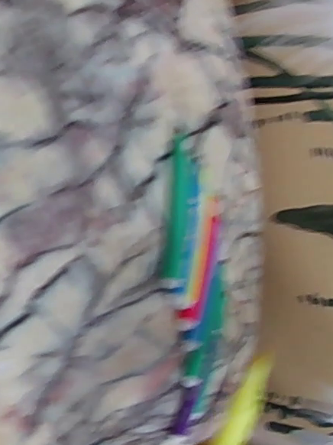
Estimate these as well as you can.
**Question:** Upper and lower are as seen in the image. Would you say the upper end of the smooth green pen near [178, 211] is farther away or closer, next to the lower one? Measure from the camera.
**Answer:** Farther away.

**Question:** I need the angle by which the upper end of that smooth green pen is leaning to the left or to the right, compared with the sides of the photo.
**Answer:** To the right by 4°.

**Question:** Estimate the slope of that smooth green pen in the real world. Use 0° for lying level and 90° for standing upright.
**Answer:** 0°.

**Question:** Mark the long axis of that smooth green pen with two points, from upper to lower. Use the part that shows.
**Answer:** [181, 134] and [169, 287]

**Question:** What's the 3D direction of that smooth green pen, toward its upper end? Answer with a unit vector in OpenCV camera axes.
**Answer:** x=0.11, y=-0.98, z=0.16

